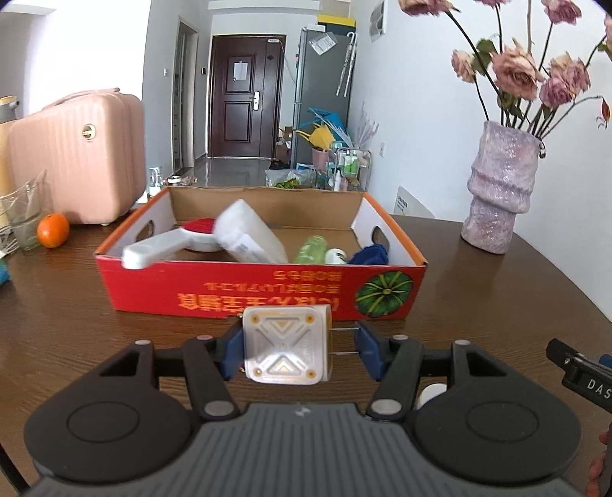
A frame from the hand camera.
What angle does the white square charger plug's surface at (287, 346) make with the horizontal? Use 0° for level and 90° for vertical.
56 degrees
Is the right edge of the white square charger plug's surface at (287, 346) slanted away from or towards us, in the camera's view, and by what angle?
towards by 6 degrees
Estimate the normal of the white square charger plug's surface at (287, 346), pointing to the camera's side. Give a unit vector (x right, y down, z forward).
(-0.04, -0.11, -0.99)
